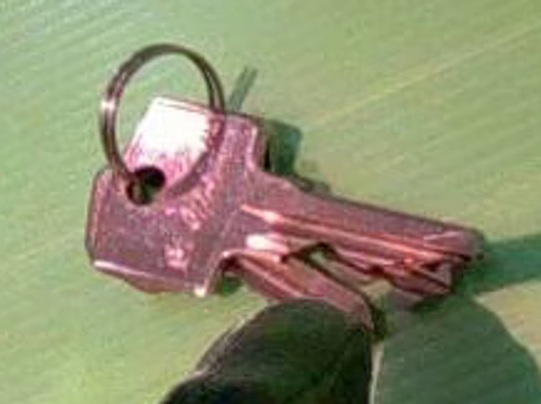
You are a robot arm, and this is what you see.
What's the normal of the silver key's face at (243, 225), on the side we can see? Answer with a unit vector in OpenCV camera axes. [-0.41, -0.22, -0.88]
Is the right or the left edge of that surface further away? Left
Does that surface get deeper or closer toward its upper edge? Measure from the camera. Deeper
